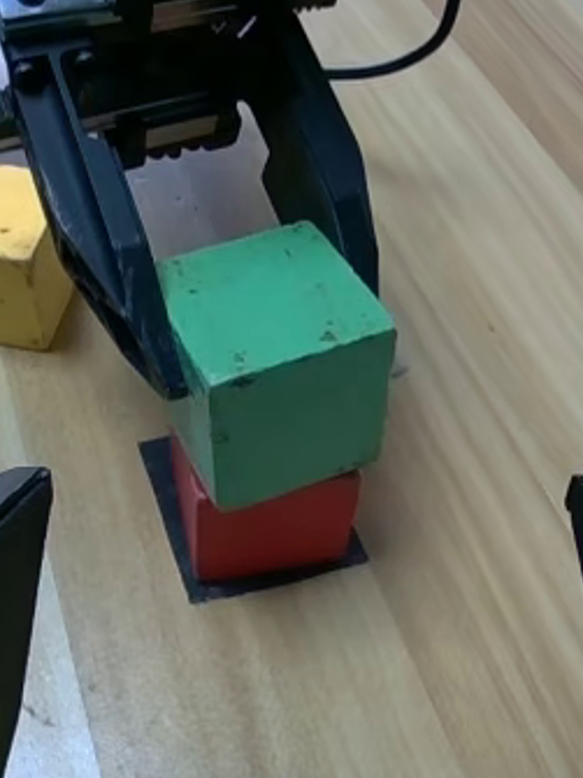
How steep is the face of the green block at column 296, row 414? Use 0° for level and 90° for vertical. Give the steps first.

Normal (right, down, forward): (0.40, 0.62, -0.68)
Up: (0.10, -0.64, -0.76)
Result: 81 degrees

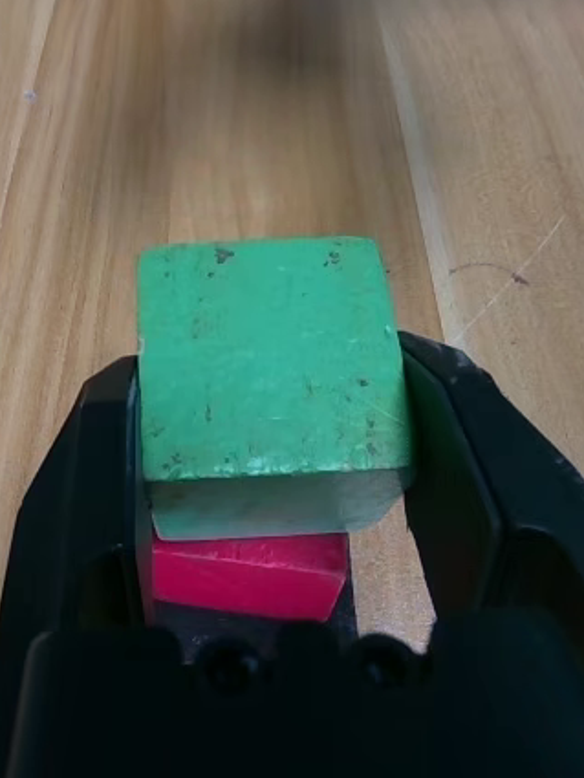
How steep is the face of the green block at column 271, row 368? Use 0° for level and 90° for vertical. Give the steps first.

Normal (right, down, forward): (0.10, -0.40, -0.91)
Up: (0.07, -0.49, -0.87)
Result: 6 degrees

